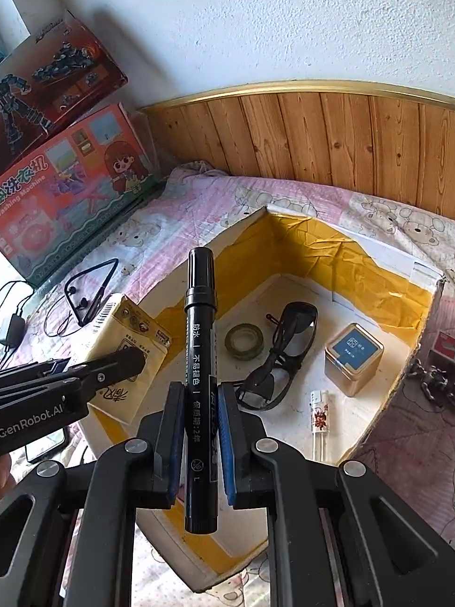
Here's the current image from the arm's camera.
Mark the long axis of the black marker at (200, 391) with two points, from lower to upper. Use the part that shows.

(200, 534) and (200, 246)

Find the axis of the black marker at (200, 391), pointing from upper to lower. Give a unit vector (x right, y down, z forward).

(0.04, 0.89, -0.45)

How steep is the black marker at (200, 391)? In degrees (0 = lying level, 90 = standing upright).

14°

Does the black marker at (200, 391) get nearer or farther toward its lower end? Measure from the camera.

nearer

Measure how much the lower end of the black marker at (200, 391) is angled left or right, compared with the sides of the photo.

0°

